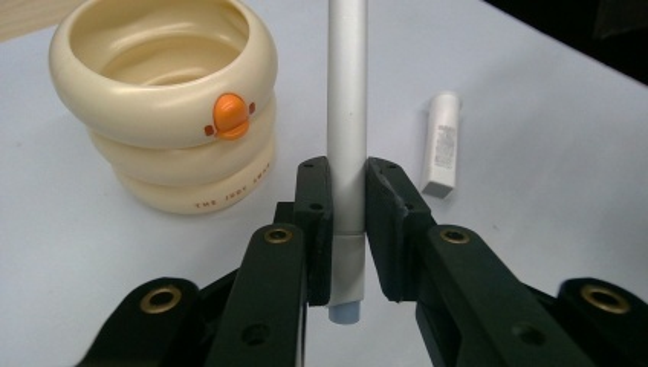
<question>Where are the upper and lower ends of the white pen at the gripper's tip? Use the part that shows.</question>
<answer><349, 0> and <346, 323></answer>
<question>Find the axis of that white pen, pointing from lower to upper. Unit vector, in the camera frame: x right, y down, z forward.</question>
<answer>(0.00, -0.99, -0.11)</answer>
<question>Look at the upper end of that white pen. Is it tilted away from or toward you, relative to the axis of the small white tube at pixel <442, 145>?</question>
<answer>toward</answer>
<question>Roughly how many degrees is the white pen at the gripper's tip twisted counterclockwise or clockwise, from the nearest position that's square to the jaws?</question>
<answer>0 deg</answer>
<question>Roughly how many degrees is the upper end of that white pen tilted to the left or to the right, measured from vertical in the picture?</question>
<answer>right by 1 deg</answer>
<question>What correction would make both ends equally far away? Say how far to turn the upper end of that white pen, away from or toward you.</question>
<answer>turn it away from me by 4 deg</answer>
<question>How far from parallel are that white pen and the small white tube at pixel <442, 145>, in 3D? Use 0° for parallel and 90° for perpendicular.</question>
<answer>40 deg</answer>
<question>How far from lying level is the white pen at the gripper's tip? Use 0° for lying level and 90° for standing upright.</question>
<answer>38 deg</answer>
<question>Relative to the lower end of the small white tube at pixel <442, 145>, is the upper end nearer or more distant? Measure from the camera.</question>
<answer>more distant</answer>
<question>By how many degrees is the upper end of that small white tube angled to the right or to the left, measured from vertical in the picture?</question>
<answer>right by 5 deg</answer>
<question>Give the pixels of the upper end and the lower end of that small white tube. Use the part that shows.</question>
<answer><447, 90> and <437, 197></answer>
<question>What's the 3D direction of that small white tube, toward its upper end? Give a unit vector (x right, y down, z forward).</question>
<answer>(0.25, -0.83, 0.50)</answer>
